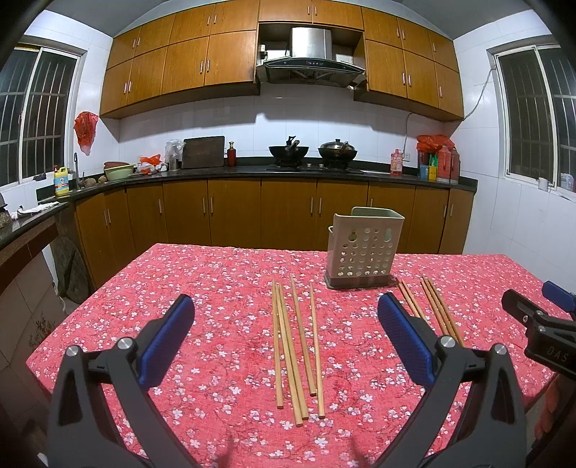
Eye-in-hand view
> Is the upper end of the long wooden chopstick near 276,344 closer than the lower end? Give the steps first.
Ends: upper 273,279; lower 279,408
Axis, lower to upper (right, down, forward): x=-0.07, y=-0.33, z=0.94
Result: no
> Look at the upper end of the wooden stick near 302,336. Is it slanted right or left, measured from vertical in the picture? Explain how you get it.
Ends: upper 291,274; lower 313,396
Result: left
